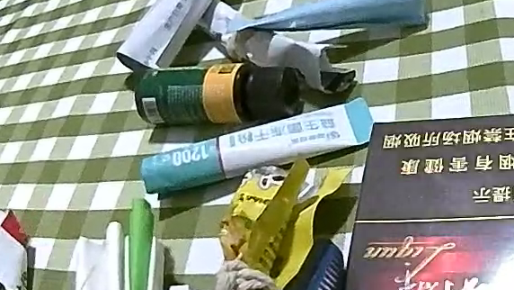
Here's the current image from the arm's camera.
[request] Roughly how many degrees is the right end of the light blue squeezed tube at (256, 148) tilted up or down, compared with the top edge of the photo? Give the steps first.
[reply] Ends: right (372, 118); left (141, 179)
Result: 15° up
